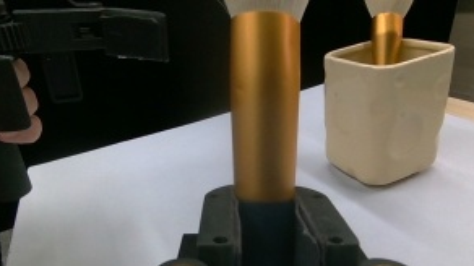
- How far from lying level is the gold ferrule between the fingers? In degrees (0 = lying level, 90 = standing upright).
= 71°
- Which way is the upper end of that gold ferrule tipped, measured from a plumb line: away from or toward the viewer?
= Away
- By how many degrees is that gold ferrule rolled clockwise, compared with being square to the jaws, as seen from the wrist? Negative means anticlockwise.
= -2
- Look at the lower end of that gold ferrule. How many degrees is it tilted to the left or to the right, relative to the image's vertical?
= 0°
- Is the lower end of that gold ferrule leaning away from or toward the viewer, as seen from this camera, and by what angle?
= 2° away
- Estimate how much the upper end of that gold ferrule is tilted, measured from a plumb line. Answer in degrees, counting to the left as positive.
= -7
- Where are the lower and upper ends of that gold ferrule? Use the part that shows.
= (265, 202) and (266, 12)
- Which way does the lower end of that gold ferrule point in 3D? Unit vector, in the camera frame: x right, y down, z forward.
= x=0.02, y=1.00, z=0.09
